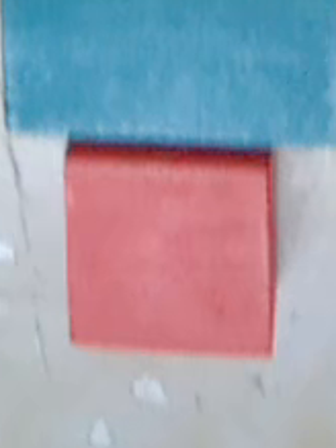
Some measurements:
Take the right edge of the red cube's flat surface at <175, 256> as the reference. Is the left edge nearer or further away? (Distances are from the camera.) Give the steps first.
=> Normal (right, down, forward): x=-0.15, y=0.56, z=-0.82
Result: further away
